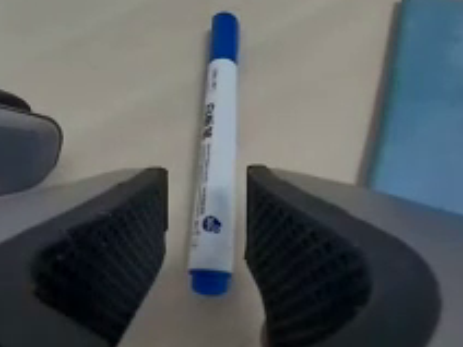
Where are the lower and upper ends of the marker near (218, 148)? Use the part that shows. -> (209, 295) and (224, 13)
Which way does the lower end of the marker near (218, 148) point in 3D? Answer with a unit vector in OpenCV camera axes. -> x=-0.03, y=0.94, z=-0.33
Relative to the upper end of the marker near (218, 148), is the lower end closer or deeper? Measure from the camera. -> closer
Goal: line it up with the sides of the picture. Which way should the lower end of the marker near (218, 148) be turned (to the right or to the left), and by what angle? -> turn it 3 degrees right
